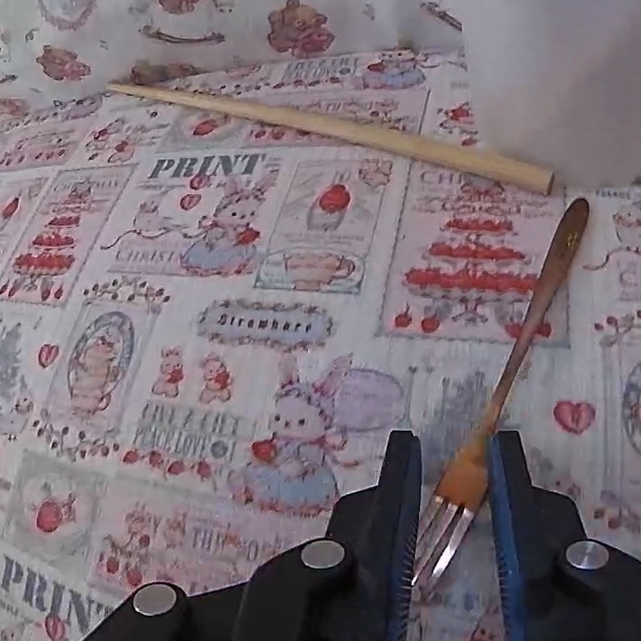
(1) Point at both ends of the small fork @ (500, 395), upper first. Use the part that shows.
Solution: (583, 198) and (410, 588)
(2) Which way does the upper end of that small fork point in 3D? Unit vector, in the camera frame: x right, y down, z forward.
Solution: x=0.51, y=-0.79, z=0.35
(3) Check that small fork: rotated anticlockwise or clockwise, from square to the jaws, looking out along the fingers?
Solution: clockwise
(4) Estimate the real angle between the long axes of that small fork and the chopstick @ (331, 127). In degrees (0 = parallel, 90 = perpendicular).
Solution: 90°
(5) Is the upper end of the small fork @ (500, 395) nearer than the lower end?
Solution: nope
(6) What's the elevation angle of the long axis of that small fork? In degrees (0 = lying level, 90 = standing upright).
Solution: 2°
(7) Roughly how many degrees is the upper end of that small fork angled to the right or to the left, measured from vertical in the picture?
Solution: right by 24°
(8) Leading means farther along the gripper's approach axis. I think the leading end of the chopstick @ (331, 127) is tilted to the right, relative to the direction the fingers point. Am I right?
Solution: nope
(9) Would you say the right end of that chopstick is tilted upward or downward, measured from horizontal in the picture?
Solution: down
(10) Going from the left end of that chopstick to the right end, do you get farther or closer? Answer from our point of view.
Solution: closer
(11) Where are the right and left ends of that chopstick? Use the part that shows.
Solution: (553, 184) and (108, 87)
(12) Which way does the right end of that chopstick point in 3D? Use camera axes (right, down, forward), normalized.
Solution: x=0.82, y=0.33, z=-0.46
